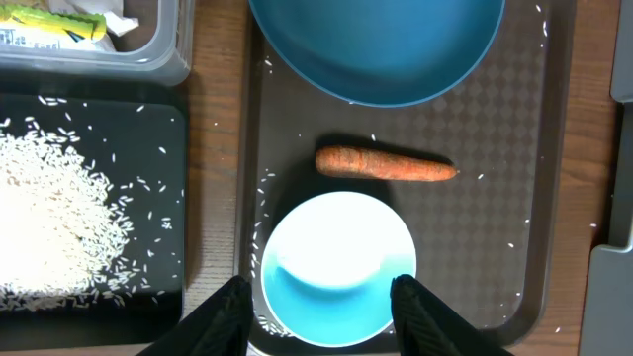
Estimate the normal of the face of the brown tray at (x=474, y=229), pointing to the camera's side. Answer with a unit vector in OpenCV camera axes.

[0.16, 0.05, -0.99]

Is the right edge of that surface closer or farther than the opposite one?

farther

